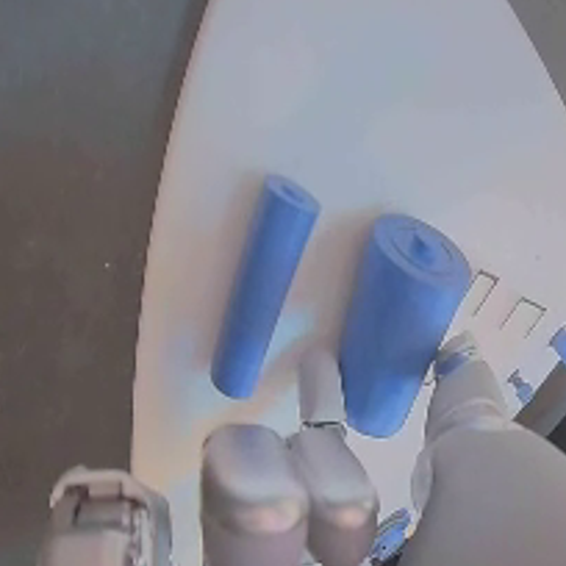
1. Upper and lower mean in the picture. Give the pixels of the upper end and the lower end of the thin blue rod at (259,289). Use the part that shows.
(297,183) and (228,395)
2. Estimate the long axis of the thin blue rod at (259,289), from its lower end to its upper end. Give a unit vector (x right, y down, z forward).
[0.36, -0.83, -0.42]
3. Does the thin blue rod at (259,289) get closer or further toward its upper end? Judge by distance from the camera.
Closer.
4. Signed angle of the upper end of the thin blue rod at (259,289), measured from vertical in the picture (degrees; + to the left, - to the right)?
-18
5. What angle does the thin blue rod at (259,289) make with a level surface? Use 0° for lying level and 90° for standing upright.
1 degree.
